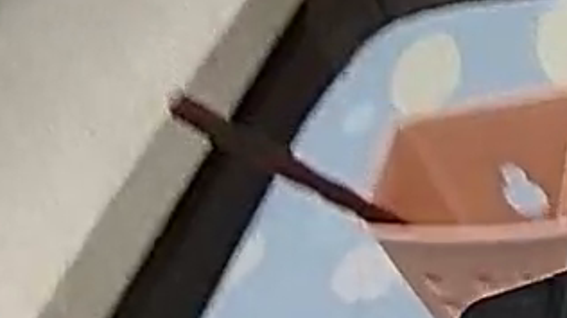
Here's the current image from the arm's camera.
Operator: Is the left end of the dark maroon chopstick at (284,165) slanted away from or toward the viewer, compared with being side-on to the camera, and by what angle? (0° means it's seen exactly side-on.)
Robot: Toward by 26°.
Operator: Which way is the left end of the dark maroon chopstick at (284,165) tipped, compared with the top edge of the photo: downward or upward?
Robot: Up.
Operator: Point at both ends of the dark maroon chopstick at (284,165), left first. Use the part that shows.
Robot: (168,99) and (403,228)
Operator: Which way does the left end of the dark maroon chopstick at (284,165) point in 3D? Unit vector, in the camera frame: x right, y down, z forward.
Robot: [-0.80, -0.43, -0.42]
